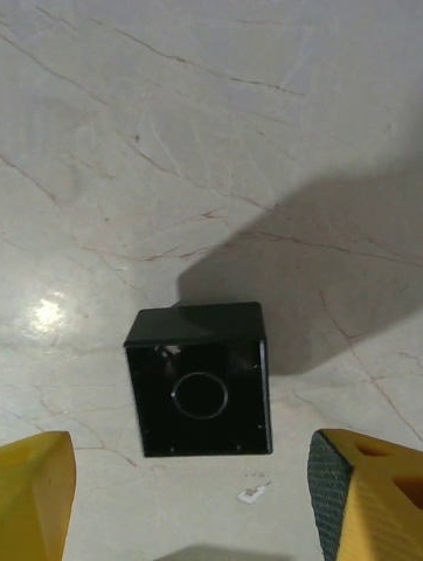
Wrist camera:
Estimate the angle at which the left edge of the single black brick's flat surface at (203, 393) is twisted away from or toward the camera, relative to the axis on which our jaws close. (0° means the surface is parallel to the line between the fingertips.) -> away by 6 degrees
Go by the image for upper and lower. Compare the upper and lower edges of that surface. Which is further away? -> lower
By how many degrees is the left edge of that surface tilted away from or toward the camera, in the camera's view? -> away by 5 degrees
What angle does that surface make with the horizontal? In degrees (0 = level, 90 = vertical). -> 3 degrees
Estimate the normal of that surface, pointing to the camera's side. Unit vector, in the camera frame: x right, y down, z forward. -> (-0.06, 0.30, -0.95)
